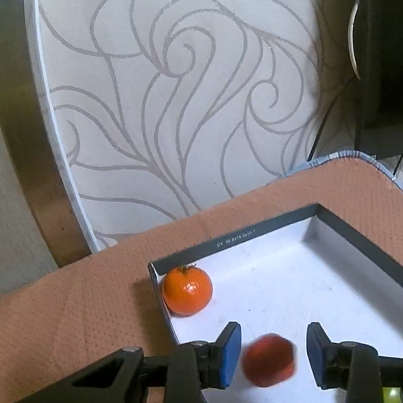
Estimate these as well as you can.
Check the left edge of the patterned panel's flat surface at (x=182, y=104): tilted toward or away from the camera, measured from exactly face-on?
Toward.

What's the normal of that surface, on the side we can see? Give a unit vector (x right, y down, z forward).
x=0.34, y=0.40, z=-0.85

